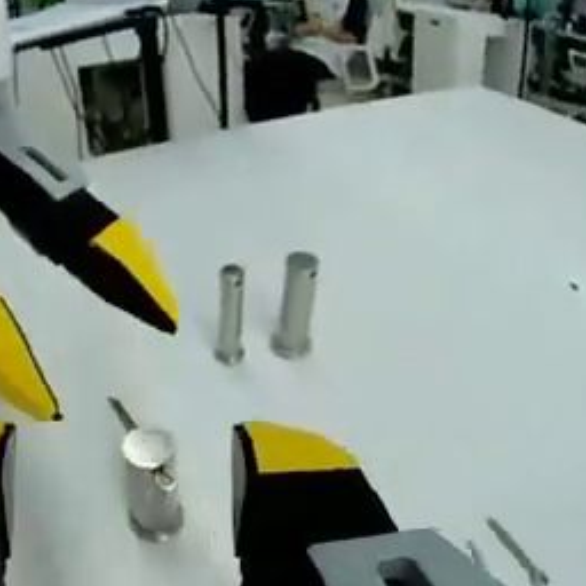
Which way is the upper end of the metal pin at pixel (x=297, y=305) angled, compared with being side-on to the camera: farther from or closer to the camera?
Closer
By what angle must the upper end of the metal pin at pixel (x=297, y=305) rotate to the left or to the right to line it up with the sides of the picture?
Turn it left by 8°
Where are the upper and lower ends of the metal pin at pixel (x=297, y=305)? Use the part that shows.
(x=303, y=252) and (x=288, y=358)
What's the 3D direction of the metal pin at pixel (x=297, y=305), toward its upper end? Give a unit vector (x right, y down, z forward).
x=0.09, y=-0.81, z=-0.58
